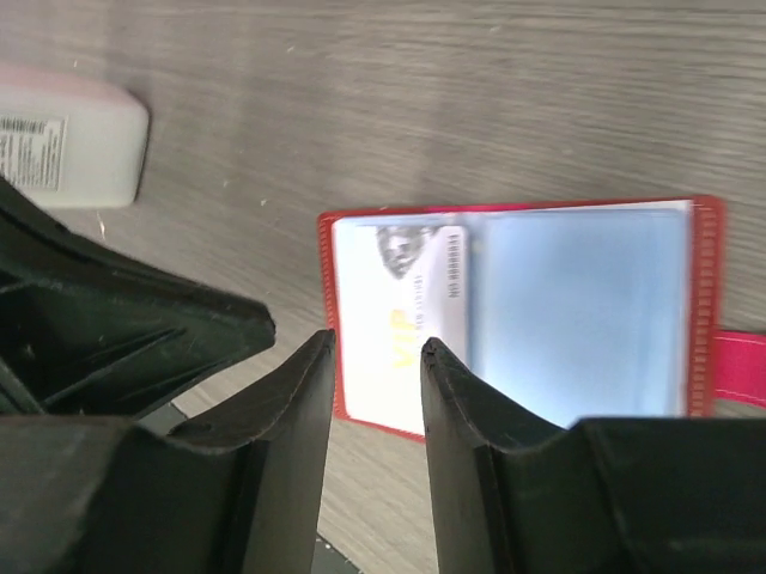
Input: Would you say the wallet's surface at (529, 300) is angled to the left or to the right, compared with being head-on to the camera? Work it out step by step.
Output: Normal (right, down, forward): x=-0.59, y=0.14, z=-0.79
Result: Left
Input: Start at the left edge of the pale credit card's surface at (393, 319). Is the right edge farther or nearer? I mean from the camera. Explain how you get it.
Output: Normal (right, down, forward): x=-0.60, y=0.15, z=-0.78
Result: Nearer
